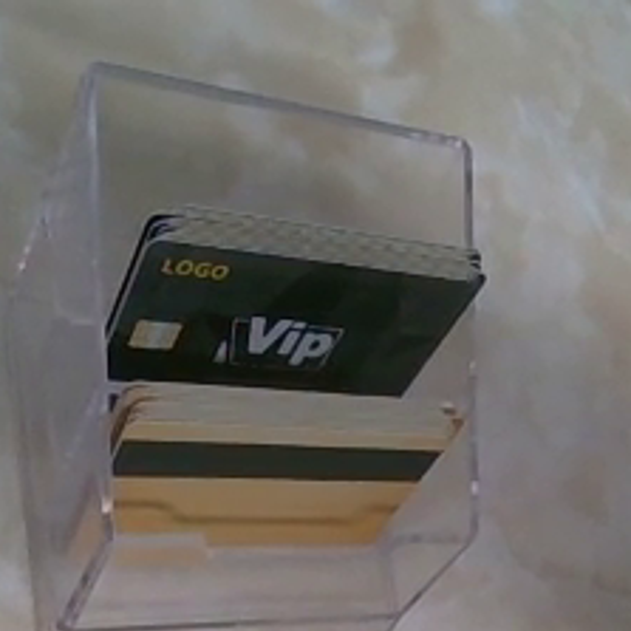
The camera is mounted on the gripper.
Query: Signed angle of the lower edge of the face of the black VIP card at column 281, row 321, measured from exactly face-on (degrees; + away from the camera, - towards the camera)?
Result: 47
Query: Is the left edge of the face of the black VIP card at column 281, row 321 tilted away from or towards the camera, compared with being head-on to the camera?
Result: towards
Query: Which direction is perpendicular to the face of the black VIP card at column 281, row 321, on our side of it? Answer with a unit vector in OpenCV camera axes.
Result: (0.30, 0.70, -0.65)
